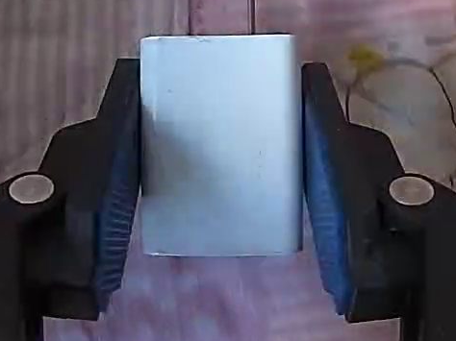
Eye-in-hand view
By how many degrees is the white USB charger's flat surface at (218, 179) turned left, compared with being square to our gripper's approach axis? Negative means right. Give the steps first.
Normal (right, down, forward): (-0.05, 0.28, -0.96)
Fingers: (-0.02, -0.63, 0.78)
Result: 5
